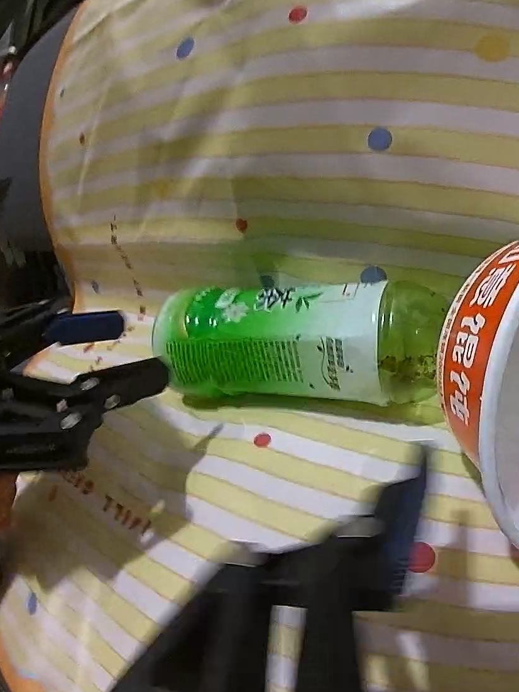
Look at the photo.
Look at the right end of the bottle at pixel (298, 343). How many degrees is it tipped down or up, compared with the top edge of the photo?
Down by 3°

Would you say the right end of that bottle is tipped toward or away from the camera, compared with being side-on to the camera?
Toward

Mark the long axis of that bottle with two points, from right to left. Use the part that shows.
(447, 351) and (152, 336)

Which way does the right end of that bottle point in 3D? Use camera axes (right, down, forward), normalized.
(0.86, 0.04, -0.50)

